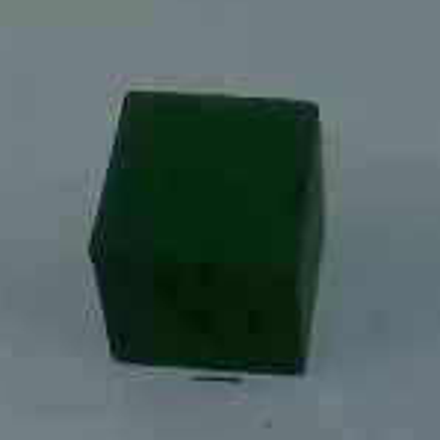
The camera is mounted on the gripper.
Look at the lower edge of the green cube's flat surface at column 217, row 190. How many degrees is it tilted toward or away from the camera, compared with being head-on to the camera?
toward by 38°
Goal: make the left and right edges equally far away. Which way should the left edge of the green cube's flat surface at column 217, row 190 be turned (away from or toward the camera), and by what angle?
turn it toward the camera by 7°
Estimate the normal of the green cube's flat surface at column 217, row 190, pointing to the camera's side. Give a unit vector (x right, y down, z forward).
[-0.09, -0.60, -0.80]
